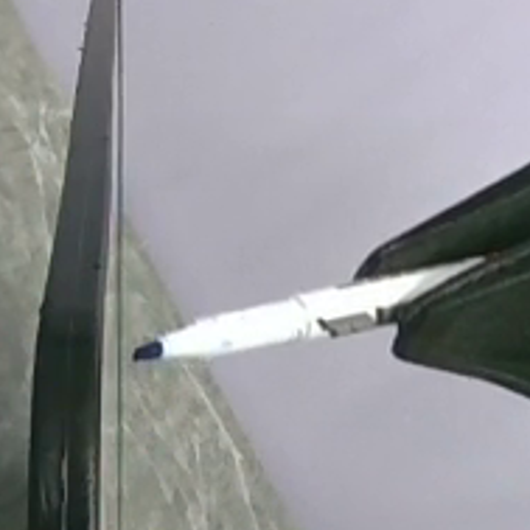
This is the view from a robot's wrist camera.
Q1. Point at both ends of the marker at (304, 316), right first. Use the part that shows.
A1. (483, 271) and (133, 359)

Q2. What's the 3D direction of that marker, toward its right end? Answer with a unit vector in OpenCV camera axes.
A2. x=0.89, y=-0.20, z=0.42

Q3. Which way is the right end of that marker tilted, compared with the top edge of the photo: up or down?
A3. Up

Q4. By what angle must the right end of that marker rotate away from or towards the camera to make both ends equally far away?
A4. Turn it towards the camera by 27°

